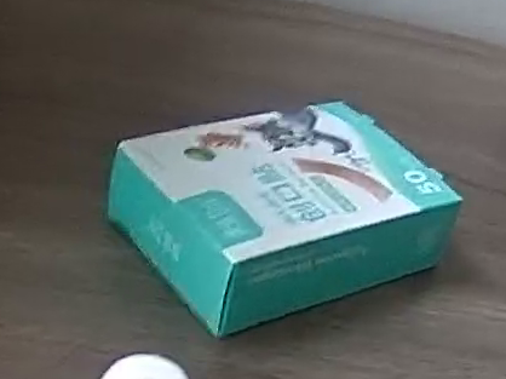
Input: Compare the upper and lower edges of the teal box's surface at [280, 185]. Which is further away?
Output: Upper
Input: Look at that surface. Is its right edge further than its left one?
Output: Yep
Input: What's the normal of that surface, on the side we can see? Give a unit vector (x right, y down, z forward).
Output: (0.18, -0.81, -0.56)
